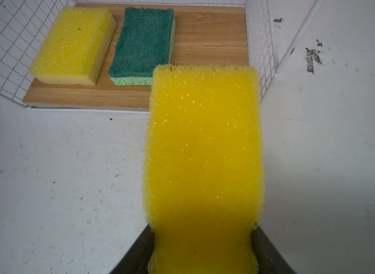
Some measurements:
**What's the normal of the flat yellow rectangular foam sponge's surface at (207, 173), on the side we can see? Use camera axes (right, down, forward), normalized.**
[-0.11, -0.19, -0.98]

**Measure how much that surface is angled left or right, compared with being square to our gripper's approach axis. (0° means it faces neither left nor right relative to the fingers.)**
2° left

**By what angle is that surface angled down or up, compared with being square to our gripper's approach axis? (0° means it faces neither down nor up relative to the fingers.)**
38° up

